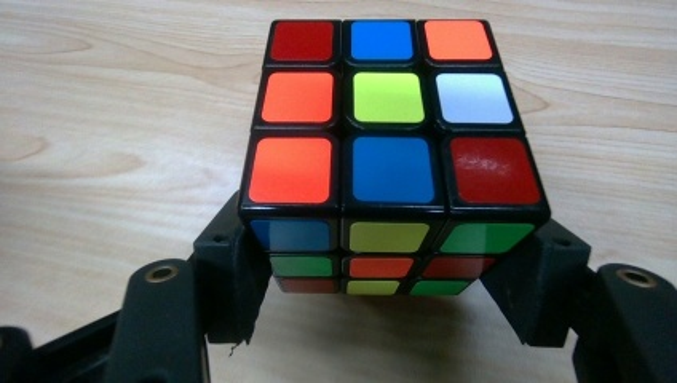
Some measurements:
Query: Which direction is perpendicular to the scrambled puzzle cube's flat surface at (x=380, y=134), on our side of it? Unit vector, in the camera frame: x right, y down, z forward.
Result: x=-0.01, y=-0.46, z=-0.89
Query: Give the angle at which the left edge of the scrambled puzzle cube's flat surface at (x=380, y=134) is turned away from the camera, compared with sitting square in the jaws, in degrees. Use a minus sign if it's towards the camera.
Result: 1
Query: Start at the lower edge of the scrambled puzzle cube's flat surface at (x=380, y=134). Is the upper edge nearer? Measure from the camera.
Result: no
